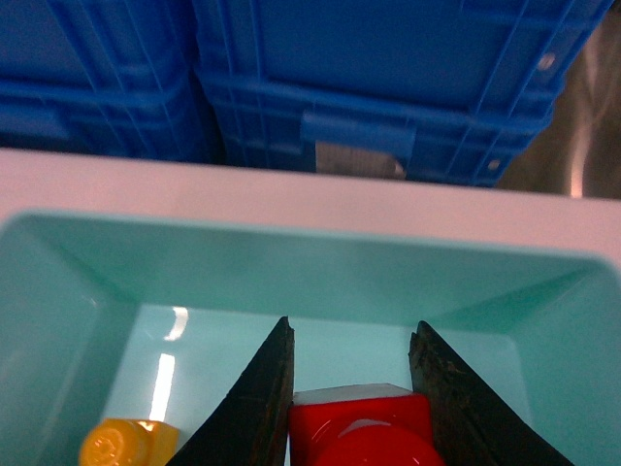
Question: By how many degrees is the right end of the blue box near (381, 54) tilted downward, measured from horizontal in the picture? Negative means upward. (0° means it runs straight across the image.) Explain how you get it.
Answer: Ends: right (584, 76); left (196, 35)
Result: 6

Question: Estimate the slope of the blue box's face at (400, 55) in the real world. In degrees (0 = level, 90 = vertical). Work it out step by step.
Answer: Normal (right, down, forward): (-0.18, 0.82, -0.55)
Up: (0.00, -0.59, -0.81)
Result: 87 degrees

